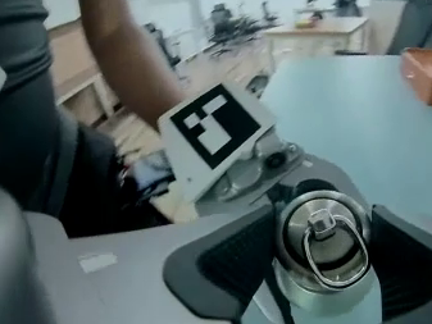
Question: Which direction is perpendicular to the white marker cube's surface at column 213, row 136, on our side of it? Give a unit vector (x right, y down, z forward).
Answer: [-0.05, -0.17, -0.98]

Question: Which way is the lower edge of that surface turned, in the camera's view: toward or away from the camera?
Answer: toward the camera

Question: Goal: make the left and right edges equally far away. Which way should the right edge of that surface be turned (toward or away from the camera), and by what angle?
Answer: turn it 3° away from the camera

